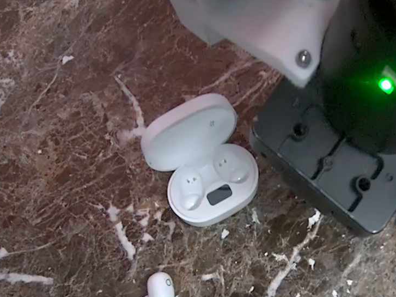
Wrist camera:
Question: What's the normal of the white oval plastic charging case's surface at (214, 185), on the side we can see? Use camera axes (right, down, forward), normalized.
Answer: [-0.20, -0.48, -0.86]

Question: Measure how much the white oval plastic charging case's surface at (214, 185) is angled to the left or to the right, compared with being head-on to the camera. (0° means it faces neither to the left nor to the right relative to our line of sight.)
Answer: 10° left

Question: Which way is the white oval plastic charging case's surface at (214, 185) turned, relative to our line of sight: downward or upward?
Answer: up

